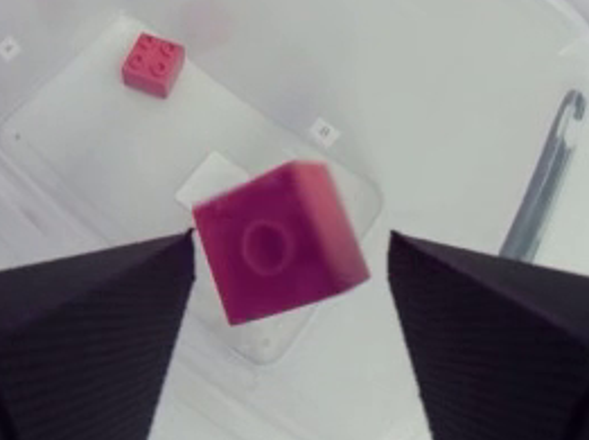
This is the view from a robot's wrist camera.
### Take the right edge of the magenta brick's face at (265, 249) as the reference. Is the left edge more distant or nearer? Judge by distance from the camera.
more distant

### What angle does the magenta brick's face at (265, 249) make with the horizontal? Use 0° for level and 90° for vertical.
35°

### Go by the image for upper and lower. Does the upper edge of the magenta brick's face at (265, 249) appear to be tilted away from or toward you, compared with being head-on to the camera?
toward

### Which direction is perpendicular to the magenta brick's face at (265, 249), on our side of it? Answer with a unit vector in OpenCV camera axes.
[-0.24, 0.17, -0.95]

